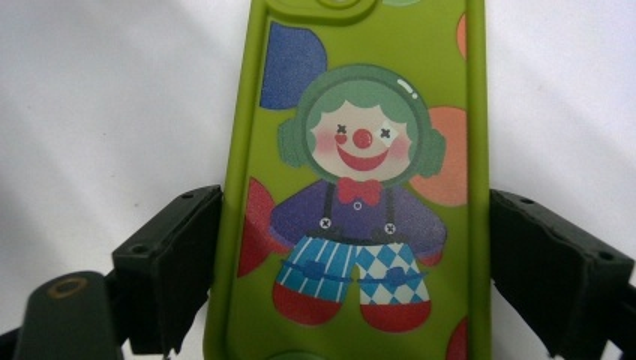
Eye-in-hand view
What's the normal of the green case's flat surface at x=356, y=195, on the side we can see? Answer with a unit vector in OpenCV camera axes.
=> x=-0.01, y=-0.20, z=-0.98
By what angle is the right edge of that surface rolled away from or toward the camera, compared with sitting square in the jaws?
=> 1 deg toward
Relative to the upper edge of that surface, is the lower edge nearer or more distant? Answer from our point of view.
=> nearer
